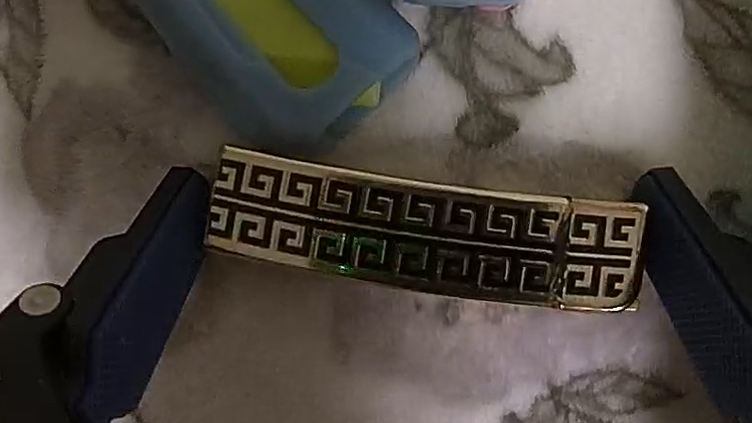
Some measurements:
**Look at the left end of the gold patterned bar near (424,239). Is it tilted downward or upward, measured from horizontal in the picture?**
up

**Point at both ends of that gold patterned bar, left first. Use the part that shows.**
(209,194) and (642,264)

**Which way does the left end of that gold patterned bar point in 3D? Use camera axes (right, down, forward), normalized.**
x=-0.98, y=-0.18, z=0.11

